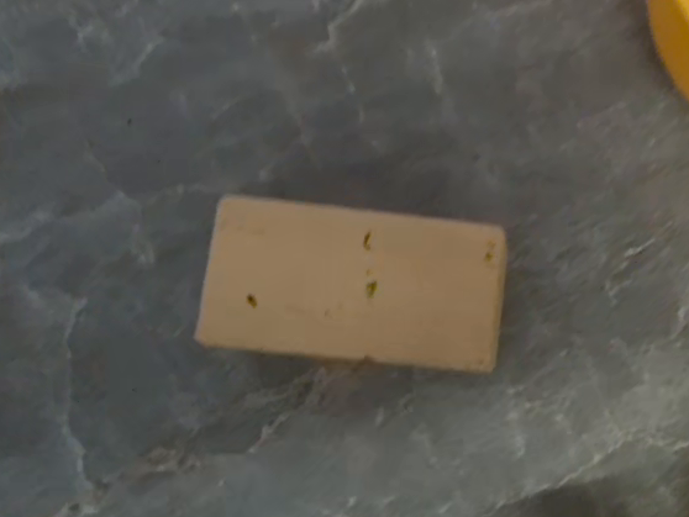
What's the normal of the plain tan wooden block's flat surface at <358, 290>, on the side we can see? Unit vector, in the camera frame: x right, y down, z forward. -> (-0.20, -0.11, -0.97)
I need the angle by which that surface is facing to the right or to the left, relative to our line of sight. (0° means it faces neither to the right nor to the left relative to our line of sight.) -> left by 11°
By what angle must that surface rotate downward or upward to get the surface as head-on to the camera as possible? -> turn it down by 4°
